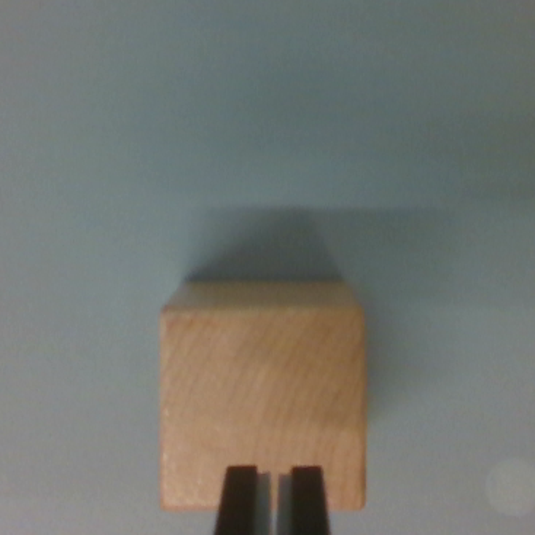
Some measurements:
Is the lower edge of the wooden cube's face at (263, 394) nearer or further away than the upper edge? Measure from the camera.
Further away.
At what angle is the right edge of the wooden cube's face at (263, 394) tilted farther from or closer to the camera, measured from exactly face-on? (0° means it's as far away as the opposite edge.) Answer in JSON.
{"direction": "closer", "degrees": 1}
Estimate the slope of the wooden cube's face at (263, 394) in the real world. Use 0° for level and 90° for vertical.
1°.
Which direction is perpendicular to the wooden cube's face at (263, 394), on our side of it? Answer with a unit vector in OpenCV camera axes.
x=-0.01, y=0.11, z=-0.99
